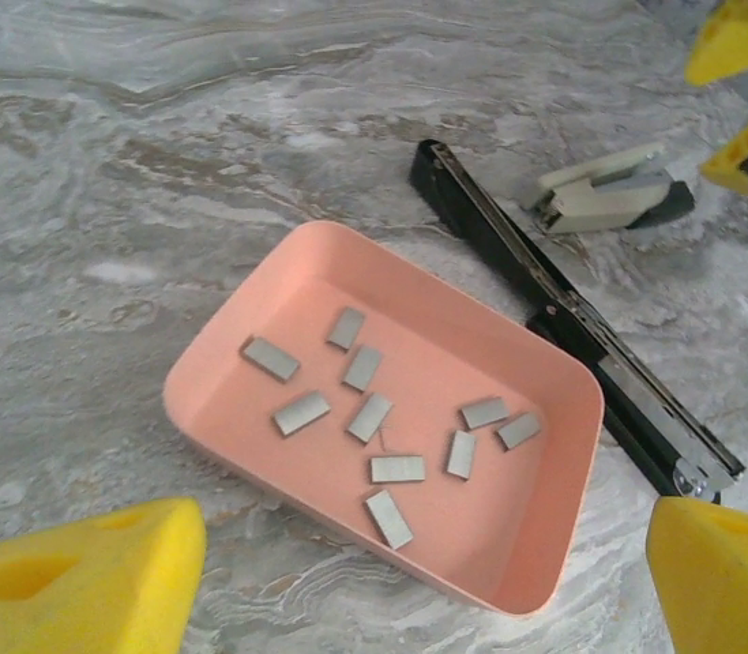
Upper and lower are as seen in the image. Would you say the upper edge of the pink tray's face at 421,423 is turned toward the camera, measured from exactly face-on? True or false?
false
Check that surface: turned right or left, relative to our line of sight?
right
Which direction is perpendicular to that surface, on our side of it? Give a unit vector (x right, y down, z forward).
(0.23, -0.50, -0.84)
